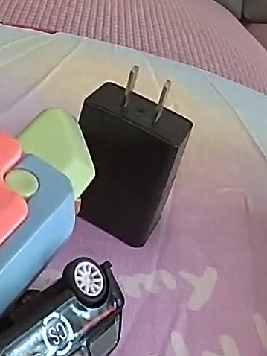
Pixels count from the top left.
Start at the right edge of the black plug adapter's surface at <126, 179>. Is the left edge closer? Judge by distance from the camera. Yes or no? No.
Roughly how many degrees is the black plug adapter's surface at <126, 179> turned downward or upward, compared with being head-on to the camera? Down by 26 degrees.
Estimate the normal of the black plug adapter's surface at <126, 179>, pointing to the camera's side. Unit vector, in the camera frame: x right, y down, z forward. [-0.32, 0.41, -0.85]
